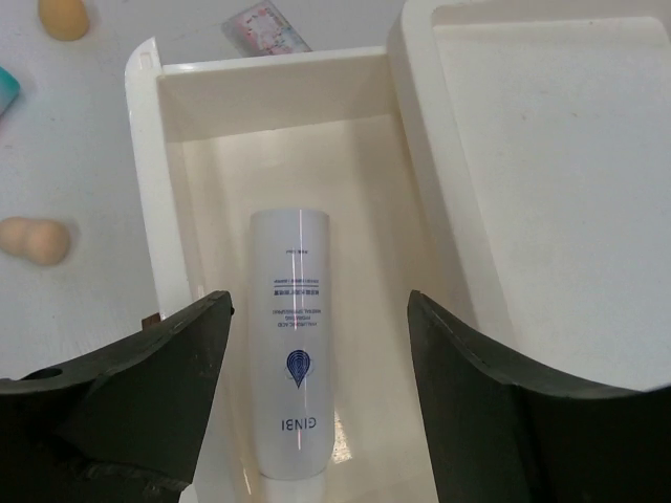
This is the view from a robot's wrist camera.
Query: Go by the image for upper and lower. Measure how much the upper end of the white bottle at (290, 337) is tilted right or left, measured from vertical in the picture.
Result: left by 3°
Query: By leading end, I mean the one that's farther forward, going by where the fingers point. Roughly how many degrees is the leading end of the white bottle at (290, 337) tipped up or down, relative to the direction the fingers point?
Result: up by 32°
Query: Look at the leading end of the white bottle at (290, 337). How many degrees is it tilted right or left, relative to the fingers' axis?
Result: left by 5°
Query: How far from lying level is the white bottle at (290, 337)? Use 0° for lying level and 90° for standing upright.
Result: 3°
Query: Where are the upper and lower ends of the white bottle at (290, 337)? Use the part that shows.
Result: (283, 209) and (298, 479)
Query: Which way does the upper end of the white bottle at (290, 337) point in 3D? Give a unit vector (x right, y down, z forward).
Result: (-0.07, -0.99, 0.14)
